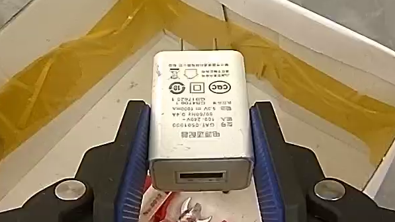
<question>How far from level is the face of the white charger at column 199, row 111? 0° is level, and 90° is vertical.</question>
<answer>11°.</answer>
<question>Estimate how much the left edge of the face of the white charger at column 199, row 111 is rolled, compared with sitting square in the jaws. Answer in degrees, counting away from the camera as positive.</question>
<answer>2</answer>
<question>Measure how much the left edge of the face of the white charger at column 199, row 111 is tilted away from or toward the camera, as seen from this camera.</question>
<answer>2° away from the camera.</answer>
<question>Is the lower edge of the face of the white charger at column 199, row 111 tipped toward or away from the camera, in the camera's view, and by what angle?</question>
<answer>33° toward the camera.</answer>
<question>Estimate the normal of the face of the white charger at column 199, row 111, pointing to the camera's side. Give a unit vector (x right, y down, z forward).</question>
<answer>x=-0.04, y=-0.55, z=-0.83</answer>
